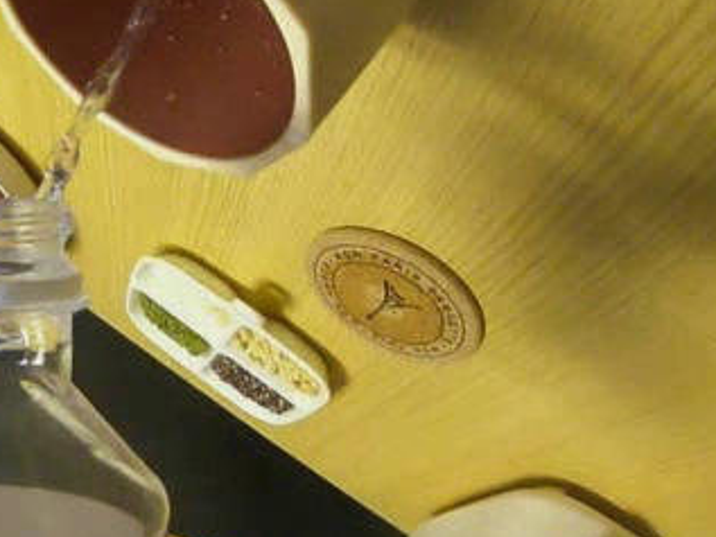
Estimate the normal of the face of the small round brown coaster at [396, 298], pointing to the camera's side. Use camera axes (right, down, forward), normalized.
(-0.45, 0.73, -0.52)
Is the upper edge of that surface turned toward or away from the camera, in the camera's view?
Toward the camera
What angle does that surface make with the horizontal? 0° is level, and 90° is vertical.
3 degrees
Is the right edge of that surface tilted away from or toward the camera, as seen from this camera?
Toward the camera
